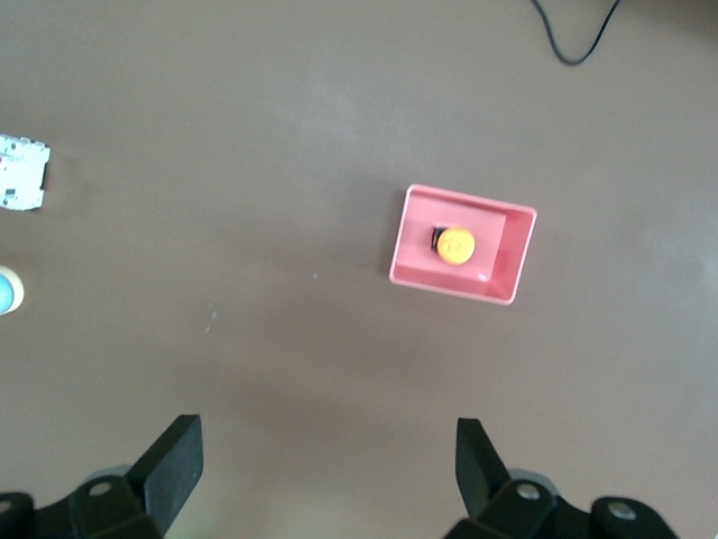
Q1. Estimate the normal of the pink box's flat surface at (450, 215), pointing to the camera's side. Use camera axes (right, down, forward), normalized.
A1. x=0.00, y=0.20, z=-0.98

